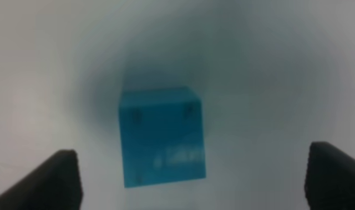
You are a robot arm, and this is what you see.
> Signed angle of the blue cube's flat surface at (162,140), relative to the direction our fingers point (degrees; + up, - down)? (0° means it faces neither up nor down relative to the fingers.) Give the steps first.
Normal (right, down, forward): x=0.15, y=0.20, z=-0.97
Fingers: x=-0.03, y=-0.46, z=0.89
Result: 16
